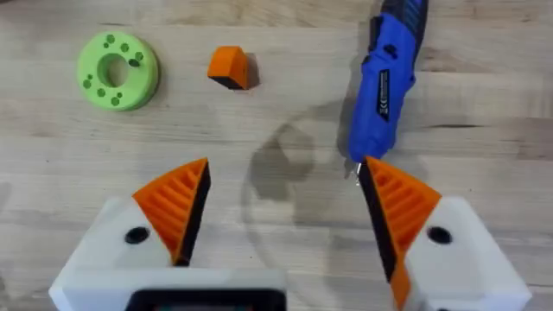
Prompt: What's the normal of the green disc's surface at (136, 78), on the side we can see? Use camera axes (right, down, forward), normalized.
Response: (-0.10, 0.07, -0.99)

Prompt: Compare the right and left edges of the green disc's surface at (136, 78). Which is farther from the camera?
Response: The left edge.

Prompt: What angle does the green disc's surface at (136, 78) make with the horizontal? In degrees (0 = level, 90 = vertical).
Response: 0°.

